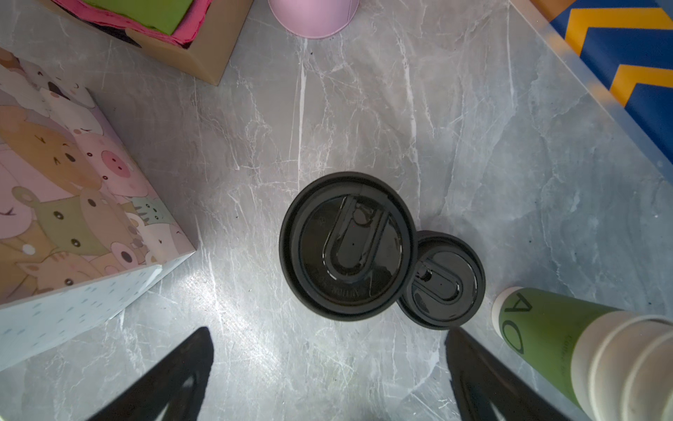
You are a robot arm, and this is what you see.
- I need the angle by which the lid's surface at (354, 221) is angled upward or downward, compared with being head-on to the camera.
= downward by 4°
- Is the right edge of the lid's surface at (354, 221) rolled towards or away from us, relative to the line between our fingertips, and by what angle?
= towards us by 1°
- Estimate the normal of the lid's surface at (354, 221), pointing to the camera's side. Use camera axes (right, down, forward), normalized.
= x=0.03, y=0.02, z=-1.00
